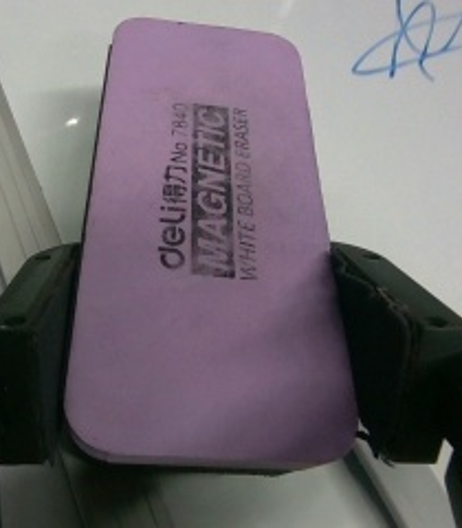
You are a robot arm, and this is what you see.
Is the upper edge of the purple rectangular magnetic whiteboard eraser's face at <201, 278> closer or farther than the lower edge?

farther

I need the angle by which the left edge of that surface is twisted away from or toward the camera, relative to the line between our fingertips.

7 deg toward

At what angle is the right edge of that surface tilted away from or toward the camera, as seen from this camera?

13 deg away

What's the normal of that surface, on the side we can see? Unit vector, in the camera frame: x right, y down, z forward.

(0.25, -0.45, -0.86)

